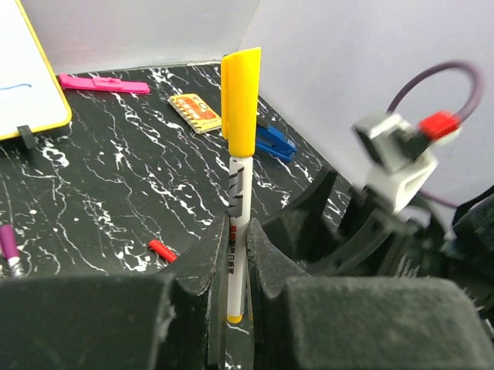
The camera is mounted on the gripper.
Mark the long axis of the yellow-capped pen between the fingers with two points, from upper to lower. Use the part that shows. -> (243,47) and (235,322)
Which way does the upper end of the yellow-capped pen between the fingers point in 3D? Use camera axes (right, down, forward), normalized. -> [0.04, -0.91, -0.42]
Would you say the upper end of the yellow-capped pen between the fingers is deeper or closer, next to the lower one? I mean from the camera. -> closer
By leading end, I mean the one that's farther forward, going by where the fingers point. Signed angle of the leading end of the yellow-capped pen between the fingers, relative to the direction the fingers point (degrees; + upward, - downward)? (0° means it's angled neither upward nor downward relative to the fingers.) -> 66
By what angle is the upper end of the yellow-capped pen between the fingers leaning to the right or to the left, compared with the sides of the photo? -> 2 degrees to the right
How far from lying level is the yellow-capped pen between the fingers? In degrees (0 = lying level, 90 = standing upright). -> 59 degrees
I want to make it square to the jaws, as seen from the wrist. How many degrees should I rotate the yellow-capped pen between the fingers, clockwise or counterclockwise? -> turn it 2 degrees counterclockwise
